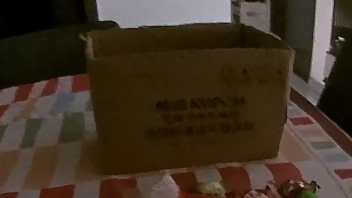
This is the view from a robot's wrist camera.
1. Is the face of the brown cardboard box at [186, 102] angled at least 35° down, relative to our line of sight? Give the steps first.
Normal (right, down, forward): (0.18, 0.41, -0.89)
Result: no
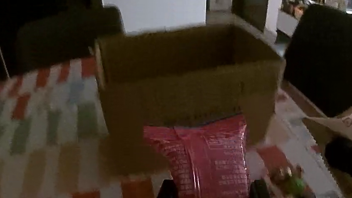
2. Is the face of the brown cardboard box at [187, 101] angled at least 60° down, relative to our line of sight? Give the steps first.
Normal (right, down, forward): (0.26, 0.58, -0.77)
Result: no
